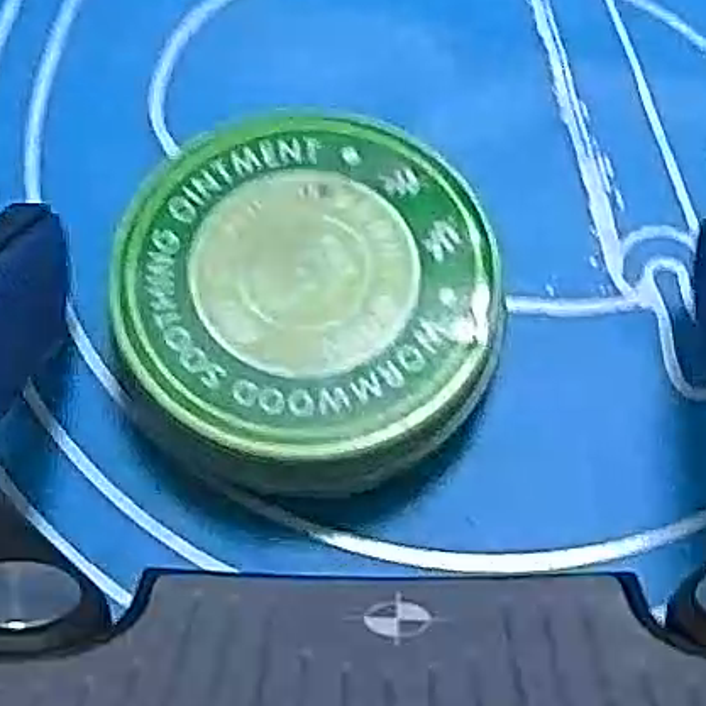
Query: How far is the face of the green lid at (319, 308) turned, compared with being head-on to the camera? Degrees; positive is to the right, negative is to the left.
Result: -3
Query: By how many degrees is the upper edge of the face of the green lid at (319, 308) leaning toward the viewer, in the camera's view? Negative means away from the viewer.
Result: -24
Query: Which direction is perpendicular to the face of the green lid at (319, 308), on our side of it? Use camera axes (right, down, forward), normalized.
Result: [-0.02, -0.38, -0.93]
